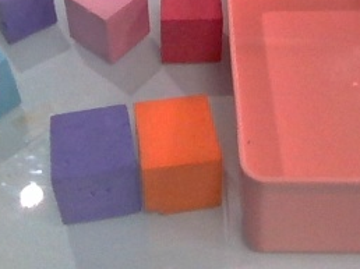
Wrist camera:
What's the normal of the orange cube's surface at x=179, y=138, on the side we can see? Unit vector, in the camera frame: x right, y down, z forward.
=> x=0.00, y=-0.58, z=-0.81
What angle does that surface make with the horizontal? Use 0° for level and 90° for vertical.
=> 2 degrees
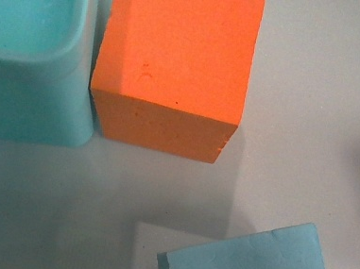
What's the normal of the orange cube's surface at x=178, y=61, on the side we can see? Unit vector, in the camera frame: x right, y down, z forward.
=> x=0.13, y=-0.35, z=-0.93
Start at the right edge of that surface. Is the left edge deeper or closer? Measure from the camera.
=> Closer
